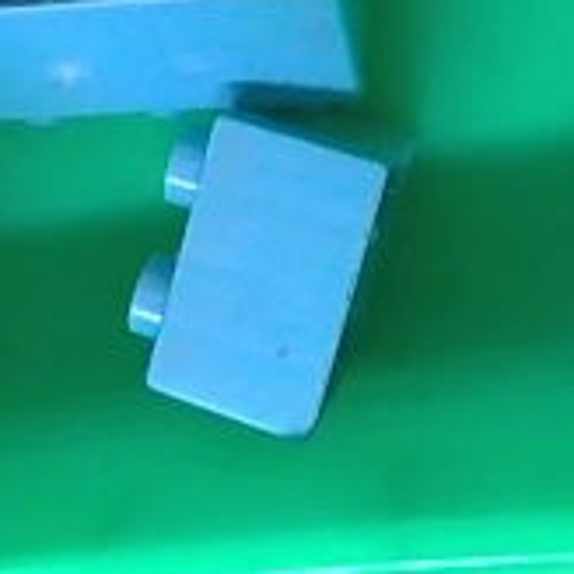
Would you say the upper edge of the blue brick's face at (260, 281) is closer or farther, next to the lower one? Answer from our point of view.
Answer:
Closer.
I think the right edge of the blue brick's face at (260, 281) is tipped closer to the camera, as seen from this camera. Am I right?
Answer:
Yes.
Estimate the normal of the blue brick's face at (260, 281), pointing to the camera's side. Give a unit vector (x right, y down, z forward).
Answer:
[-0.18, 0.22, -0.96]
